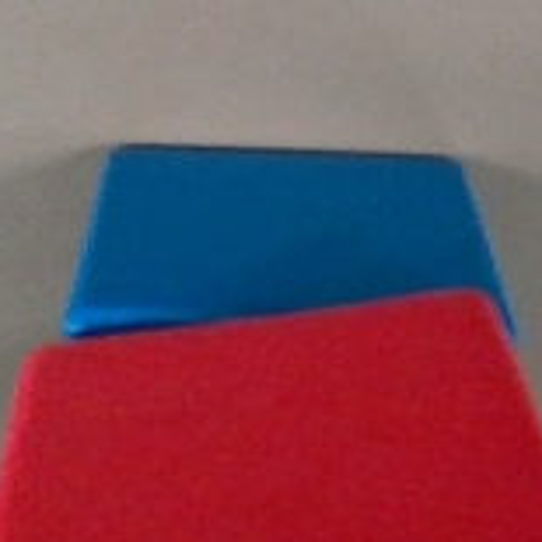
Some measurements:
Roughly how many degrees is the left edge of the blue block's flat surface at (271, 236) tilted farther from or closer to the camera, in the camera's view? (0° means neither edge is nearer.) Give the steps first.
Normal (right, down, forward): (0.04, -0.82, -0.57)
Result: Closer by 5°
